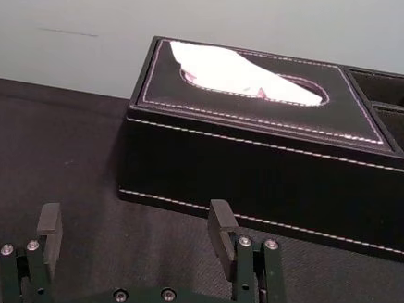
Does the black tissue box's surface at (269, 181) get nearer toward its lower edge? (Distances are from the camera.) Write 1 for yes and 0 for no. 0
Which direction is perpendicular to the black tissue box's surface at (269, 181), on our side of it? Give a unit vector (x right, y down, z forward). [-0.05, 0.65, -0.76]
